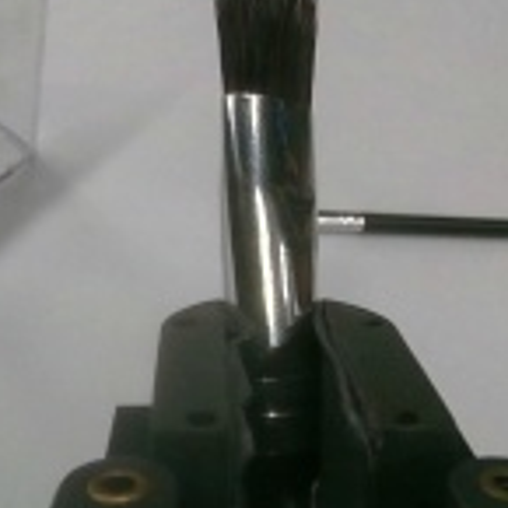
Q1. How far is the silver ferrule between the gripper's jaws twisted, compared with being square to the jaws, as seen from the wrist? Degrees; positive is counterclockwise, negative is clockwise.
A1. 2

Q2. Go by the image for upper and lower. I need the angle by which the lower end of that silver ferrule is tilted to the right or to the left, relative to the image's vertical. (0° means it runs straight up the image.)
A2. right by 1°

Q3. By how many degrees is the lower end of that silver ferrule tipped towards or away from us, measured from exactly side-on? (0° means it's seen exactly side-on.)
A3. 0°

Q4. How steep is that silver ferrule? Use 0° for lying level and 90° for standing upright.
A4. 41°

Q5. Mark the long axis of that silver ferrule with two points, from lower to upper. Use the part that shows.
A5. (275, 345) and (269, 93)

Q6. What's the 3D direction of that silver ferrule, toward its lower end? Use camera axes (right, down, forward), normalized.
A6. (0.03, 1.00, 0.04)

